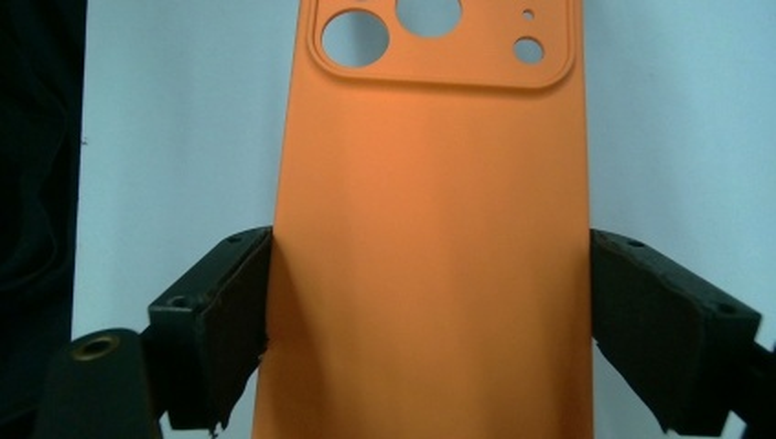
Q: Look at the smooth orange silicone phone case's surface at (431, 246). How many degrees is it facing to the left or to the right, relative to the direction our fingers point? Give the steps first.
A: Normal (right, down, forward): x=0.00, y=-0.15, z=-0.99
Fingers: x=0.00, y=-0.31, z=0.95
Result: Left by 1 degree
